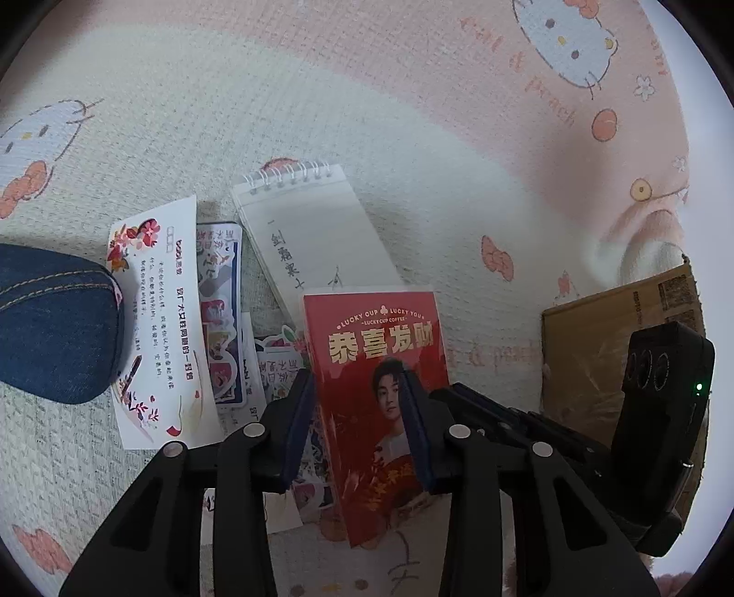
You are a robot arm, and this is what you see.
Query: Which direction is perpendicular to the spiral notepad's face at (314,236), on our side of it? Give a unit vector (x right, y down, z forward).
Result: (0.50, -0.22, -0.84)
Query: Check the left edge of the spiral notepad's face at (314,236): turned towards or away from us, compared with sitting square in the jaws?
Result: towards
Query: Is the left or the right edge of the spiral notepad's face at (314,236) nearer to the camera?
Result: left
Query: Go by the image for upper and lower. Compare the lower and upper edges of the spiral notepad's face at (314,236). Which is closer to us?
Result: lower
